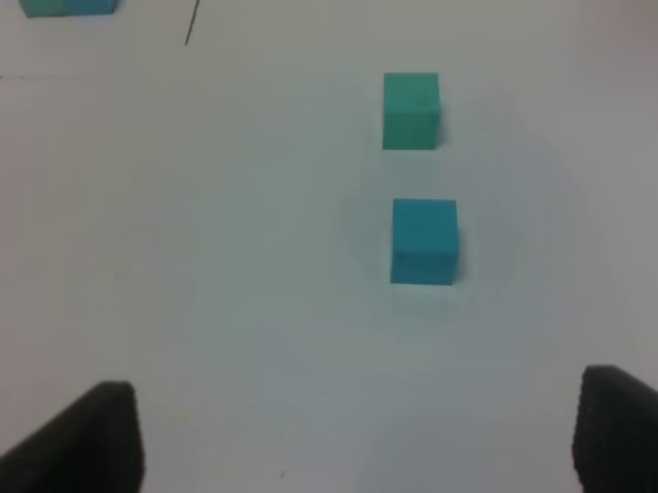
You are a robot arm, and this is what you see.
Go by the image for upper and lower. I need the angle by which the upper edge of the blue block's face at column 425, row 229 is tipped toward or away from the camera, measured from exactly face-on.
38° away from the camera
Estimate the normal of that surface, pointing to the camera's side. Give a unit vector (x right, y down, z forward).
(-0.02, -0.59, -0.81)
